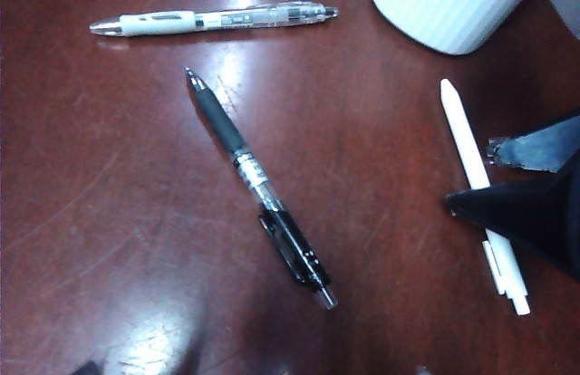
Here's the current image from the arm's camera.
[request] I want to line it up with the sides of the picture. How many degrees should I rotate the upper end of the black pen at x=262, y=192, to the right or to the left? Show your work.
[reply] Ends: upper x=187, y=66; lower x=331, y=309
Result: turn it 31° right
